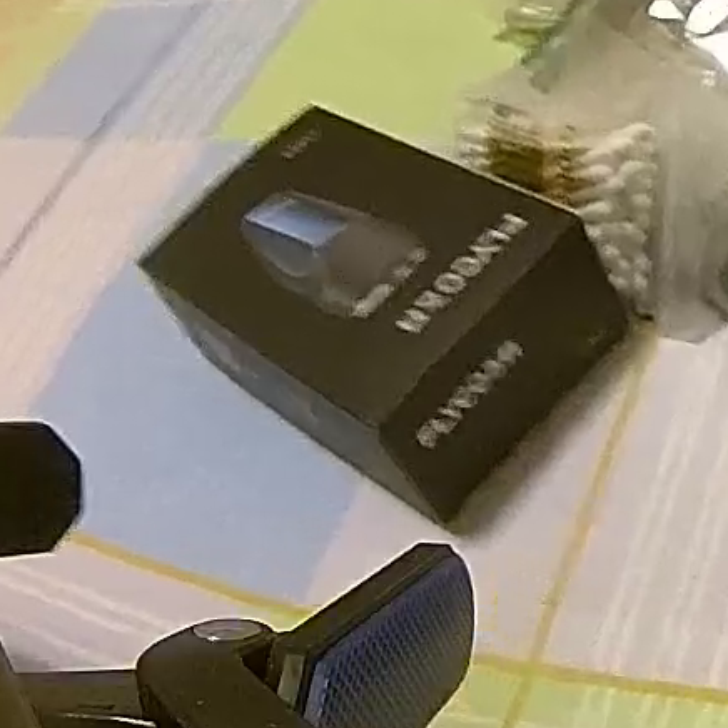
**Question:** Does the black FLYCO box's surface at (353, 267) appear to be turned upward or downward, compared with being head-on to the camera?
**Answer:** Upward.

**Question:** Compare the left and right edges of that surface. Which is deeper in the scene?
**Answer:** The left edge.

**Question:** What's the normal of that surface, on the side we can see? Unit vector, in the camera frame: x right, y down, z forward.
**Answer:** x=-0.42, y=-0.61, z=-0.67

